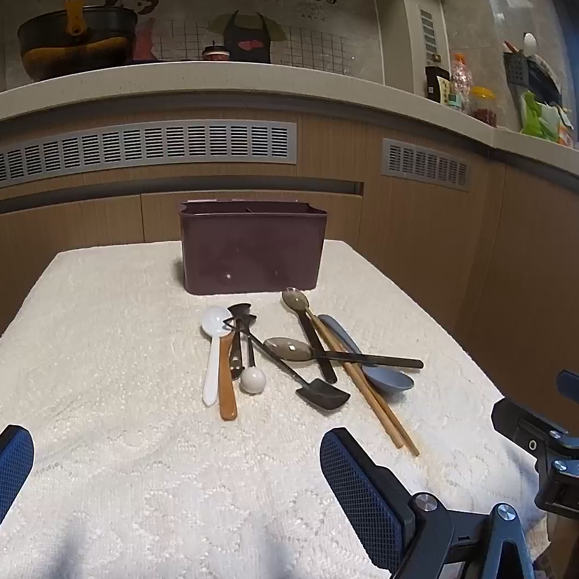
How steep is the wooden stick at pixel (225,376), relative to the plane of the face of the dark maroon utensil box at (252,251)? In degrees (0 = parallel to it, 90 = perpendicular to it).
83 degrees.
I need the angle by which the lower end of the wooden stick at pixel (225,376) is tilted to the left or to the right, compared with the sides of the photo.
3 degrees to the right.
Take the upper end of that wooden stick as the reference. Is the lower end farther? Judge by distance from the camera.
Nope.
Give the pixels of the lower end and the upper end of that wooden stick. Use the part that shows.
(227,420) and (223,332)
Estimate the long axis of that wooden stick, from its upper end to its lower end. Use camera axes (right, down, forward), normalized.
[0.20, 0.49, -0.85]
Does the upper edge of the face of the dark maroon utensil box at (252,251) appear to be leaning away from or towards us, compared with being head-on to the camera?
Towards us.
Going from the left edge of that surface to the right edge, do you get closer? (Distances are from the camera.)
Nope.
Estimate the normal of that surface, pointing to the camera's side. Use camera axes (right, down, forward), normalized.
[0.32, 0.45, -0.83]
